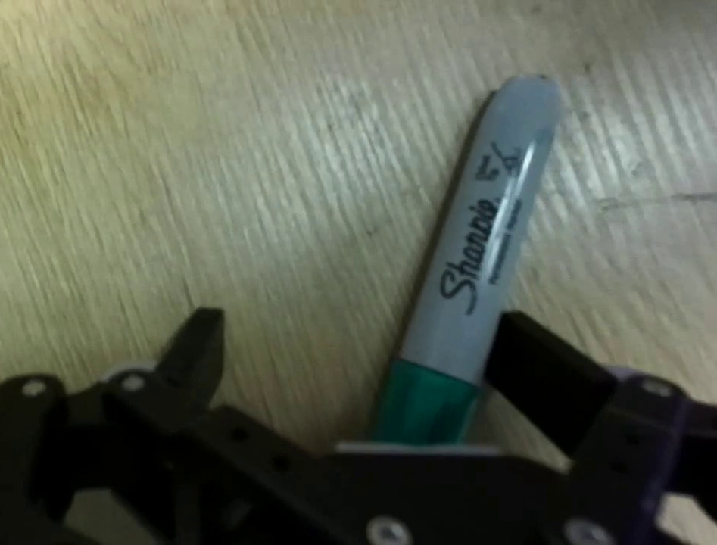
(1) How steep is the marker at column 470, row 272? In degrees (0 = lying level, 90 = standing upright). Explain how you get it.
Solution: Ends: lower column 413, row 454; upper column 533, row 74
Axis, upper to lower (right, down, forward): x=-0.31, y=0.93, z=-0.21
Up: x=0.24, y=-0.08, z=-0.97
Result: 3°
